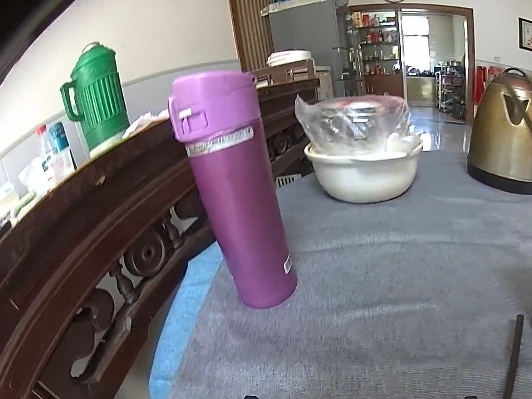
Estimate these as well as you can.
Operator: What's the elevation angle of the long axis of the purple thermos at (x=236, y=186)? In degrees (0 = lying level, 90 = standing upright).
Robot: 87 degrees.
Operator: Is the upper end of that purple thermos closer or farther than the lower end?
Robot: Closer.
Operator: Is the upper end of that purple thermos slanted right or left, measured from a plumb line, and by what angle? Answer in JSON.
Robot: {"direction": "right", "degrees": 2}
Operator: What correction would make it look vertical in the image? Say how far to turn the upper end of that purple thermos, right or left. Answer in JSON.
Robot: {"turn": "right", "degrees": 15}
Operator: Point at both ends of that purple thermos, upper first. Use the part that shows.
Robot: (x=209, y=67) and (x=275, y=306)
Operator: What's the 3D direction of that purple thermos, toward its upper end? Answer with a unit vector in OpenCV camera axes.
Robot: [-0.23, -0.88, -0.41]
